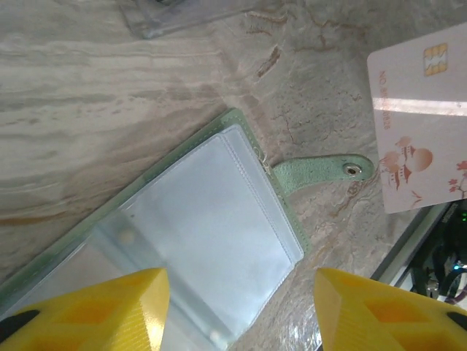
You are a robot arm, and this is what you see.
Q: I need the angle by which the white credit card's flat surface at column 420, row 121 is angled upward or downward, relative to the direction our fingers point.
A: 2 degrees down
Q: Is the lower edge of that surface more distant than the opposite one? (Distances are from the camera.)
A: Yes
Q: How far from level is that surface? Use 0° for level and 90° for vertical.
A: 54 degrees
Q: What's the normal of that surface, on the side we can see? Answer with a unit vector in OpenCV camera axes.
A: (-0.22, 0.45, -0.87)
